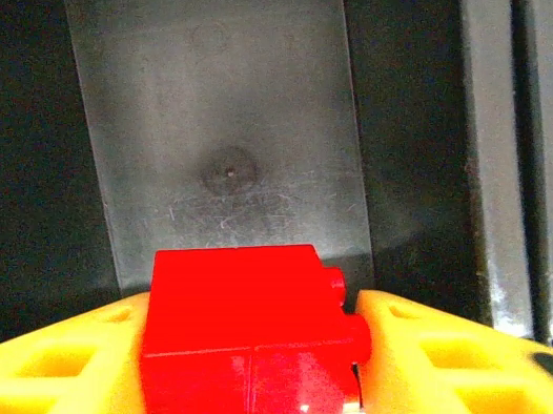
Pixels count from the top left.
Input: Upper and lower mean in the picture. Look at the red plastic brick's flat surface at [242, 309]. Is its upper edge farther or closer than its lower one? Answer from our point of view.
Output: farther
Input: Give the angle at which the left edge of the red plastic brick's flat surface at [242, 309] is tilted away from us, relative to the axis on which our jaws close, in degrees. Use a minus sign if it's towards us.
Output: -2
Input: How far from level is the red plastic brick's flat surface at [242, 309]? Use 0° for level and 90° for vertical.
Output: 74 deg
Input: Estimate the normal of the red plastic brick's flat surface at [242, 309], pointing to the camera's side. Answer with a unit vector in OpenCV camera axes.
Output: [0.03, -0.87, -0.48]
